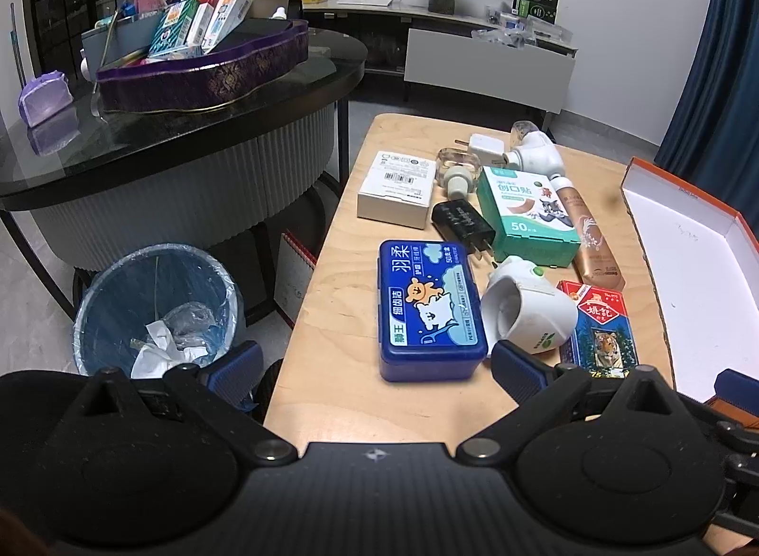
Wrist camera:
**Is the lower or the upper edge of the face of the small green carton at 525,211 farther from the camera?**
The upper edge.

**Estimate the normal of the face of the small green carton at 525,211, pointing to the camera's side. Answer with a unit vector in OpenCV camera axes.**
x=0.06, y=-0.65, z=-0.76

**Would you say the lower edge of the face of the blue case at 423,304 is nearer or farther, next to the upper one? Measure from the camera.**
Nearer.

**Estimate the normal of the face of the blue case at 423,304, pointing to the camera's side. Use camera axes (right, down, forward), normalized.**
x=0.05, y=-0.65, z=-0.76

